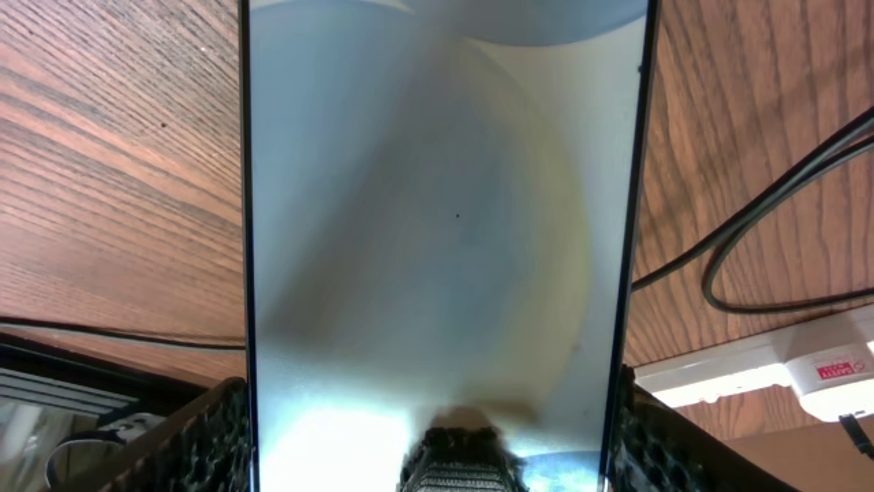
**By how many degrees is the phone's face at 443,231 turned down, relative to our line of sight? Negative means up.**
10

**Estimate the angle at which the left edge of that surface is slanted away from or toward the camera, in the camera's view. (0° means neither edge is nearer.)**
away by 2°

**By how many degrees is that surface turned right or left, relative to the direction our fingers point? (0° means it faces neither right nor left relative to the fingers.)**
left by 3°

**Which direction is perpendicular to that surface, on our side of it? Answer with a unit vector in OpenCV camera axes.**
(-0.05, 0.21, -0.98)

